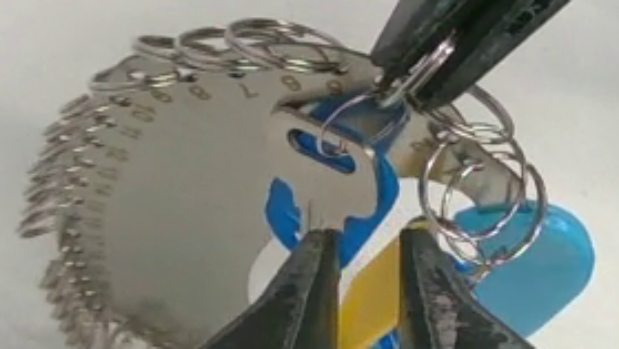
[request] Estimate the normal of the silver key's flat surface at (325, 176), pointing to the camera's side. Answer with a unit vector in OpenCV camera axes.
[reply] (-0.53, 0.55, -0.64)
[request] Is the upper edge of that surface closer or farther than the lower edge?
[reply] closer
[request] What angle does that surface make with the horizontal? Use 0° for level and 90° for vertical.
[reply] 81°
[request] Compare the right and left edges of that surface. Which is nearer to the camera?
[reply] right
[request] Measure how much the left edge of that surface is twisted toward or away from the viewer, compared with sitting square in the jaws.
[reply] 29° away
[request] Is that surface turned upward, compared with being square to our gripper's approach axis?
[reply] yes
